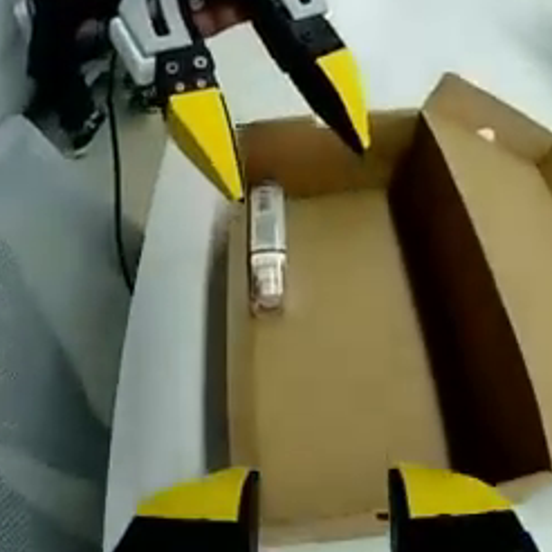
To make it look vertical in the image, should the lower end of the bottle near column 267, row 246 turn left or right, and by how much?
0°.
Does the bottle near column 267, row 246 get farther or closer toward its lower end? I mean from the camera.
Closer.
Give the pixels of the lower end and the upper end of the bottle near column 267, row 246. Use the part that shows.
column 267, row 310 and column 267, row 182
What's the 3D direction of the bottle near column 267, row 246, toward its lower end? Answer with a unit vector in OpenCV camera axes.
(0.01, 0.85, -0.52)
